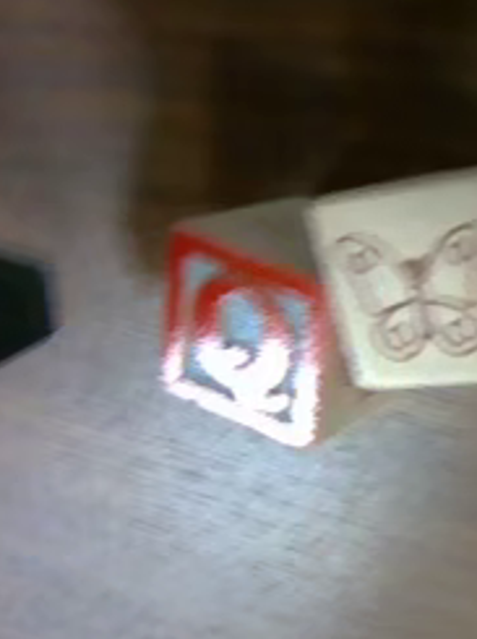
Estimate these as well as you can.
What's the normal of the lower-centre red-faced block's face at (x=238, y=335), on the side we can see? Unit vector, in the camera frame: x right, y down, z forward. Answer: x=-0.72, y=0.25, z=-0.65
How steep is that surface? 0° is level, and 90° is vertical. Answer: 4°
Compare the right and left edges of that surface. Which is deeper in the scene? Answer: The left edge
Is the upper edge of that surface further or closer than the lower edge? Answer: Closer
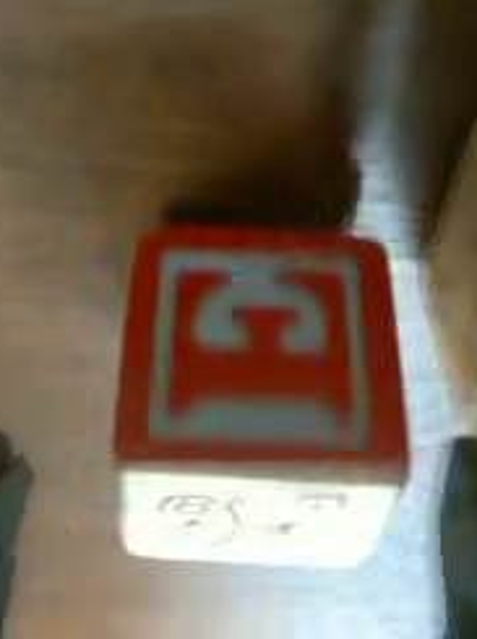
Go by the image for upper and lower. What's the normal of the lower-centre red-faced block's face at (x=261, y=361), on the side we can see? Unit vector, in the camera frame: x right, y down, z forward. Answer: x=0.08, y=-0.50, z=-0.86
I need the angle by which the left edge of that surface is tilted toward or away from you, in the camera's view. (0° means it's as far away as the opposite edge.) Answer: Toward me by 7°
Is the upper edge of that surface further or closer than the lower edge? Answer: Further
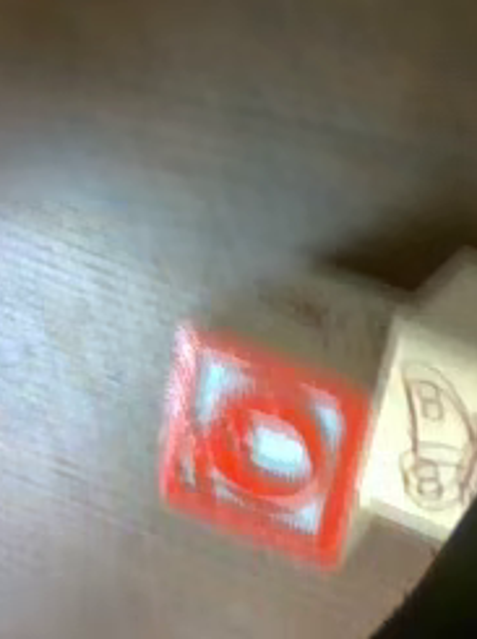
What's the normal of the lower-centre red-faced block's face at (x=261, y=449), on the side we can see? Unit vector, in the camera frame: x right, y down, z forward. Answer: x=-0.54, y=0.30, z=-0.79
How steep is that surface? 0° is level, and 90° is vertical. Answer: 3°
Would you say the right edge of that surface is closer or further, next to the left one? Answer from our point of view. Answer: Closer
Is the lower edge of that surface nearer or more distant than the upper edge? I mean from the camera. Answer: More distant
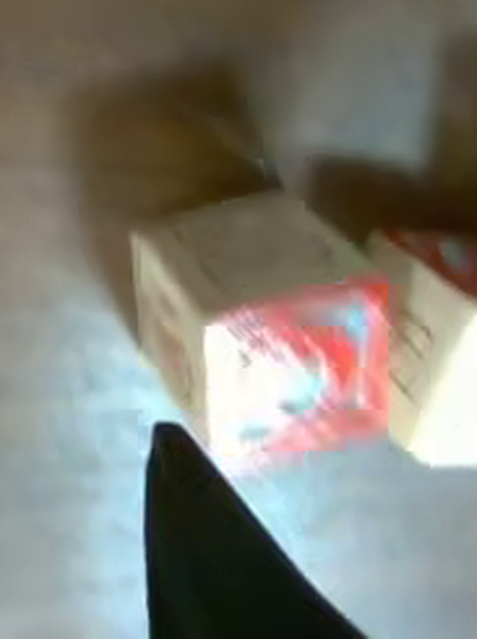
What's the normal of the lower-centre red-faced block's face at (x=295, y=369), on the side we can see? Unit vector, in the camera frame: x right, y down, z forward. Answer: x=0.38, y=0.52, z=-0.76
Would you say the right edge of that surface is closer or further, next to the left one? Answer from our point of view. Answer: Further
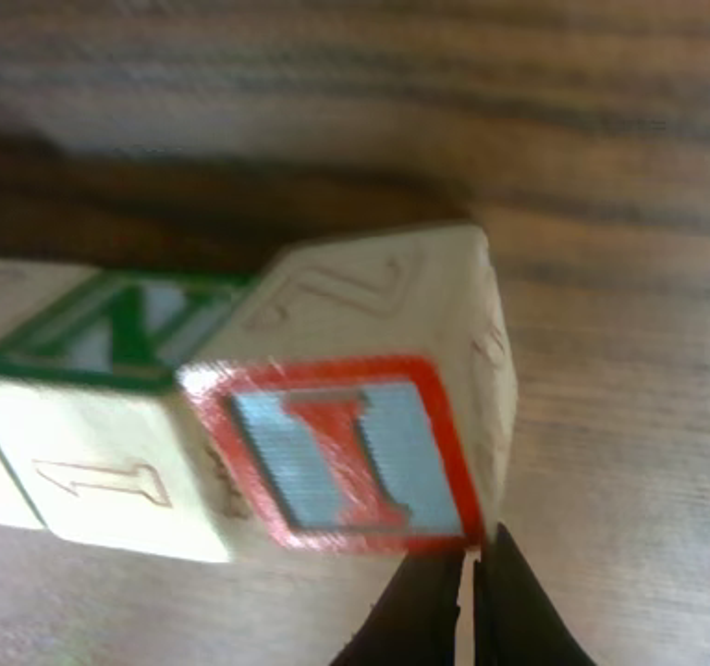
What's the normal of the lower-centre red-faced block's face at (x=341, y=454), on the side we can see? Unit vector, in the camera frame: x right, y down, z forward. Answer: x=-0.25, y=0.50, z=-0.83
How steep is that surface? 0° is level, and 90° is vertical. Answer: 6°
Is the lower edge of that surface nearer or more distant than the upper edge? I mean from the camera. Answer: More distant
